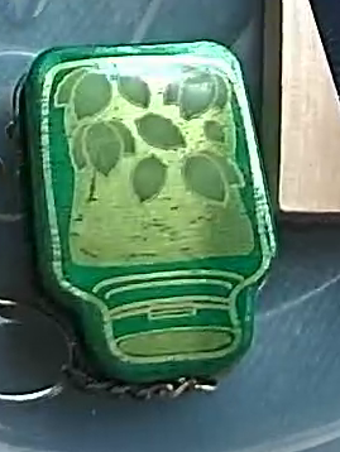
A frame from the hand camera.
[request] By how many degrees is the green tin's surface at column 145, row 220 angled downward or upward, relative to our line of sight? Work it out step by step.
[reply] Normal (right, down, forward): x=0.17, y=-0.18, z=-0.97
Result: Up by 11 deg.
